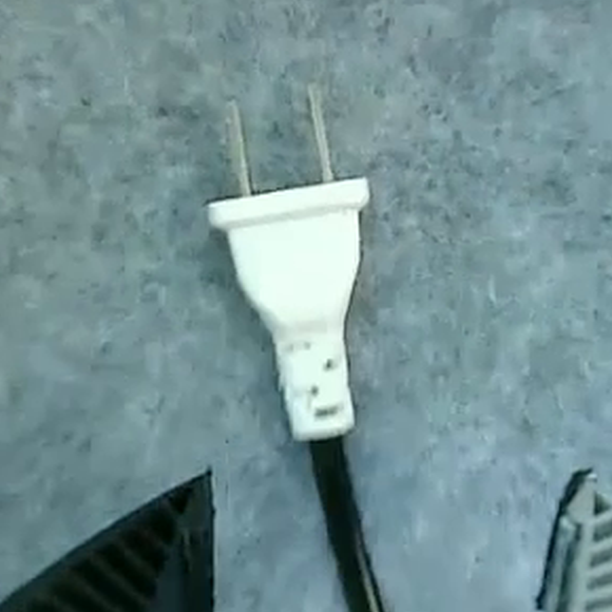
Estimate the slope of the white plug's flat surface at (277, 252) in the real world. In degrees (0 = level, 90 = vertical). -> 14 degrees
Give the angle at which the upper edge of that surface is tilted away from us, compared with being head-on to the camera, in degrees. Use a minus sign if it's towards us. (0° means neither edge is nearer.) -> -9
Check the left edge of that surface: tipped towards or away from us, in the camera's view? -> Away from us
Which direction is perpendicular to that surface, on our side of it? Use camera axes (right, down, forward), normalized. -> (-0.11, 0.21, -0.97)
